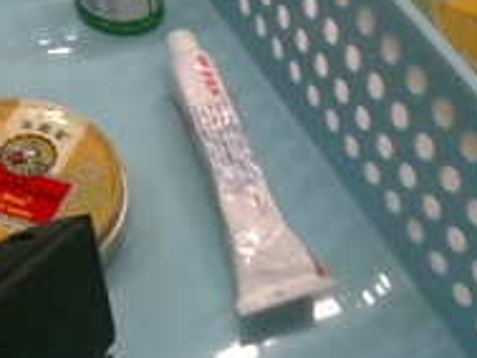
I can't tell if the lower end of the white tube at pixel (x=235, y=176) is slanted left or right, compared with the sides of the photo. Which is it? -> Right
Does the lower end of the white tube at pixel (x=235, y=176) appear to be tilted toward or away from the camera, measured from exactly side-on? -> Toward
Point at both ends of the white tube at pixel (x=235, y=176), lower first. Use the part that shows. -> (x=287, y=305) and (x=177, y=31)
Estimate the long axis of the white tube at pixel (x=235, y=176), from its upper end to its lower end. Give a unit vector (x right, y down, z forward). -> [0.31, 0.79, -0.52]
